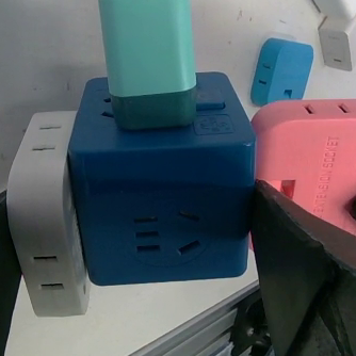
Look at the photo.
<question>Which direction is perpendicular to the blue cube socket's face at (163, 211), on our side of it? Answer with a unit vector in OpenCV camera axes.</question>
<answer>(0.12, 0.57, -0.82)</answer>
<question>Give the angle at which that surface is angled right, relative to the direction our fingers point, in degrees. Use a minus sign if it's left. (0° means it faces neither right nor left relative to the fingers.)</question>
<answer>5</answer>
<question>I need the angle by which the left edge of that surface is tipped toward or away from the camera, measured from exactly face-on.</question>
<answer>6 degrees toward the camera</answer>
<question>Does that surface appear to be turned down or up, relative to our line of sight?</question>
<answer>Down</answer>
